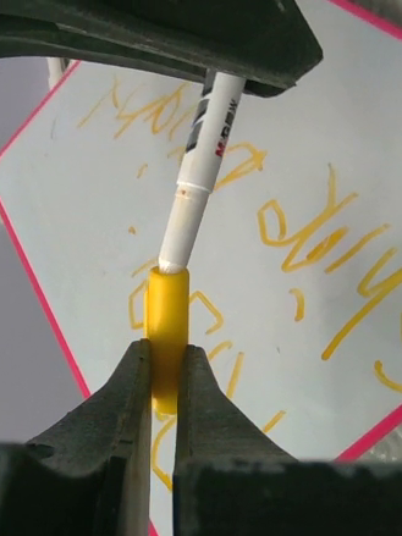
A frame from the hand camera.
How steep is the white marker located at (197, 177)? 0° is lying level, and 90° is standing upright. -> 18 degrees
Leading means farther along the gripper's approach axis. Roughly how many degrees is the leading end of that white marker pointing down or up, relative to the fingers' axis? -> up by 43 degrees
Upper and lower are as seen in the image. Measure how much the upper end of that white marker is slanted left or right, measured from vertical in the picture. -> right by 16 degrees
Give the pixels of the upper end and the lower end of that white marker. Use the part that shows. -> (226, 73) and (170, 275)
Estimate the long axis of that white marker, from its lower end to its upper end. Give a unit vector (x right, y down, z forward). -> x=0.27, y=-0.96, z=-0.01
